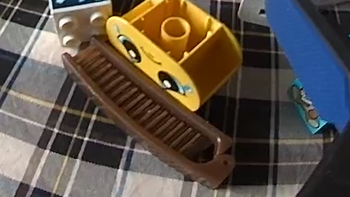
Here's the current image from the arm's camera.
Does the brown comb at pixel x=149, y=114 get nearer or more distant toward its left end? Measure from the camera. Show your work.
Ends: left x=74, y=44; right x=229, y=175
Axis, right to left (right, down, forward): [-0.75, -0.64, 0.16]
Result: more distant

